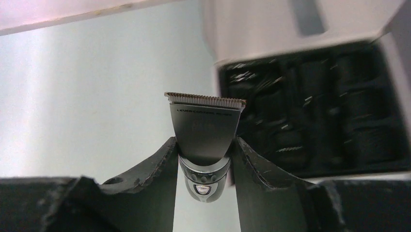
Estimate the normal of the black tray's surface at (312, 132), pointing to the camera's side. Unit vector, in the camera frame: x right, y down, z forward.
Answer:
[-0.25, -0.21, -0.95]
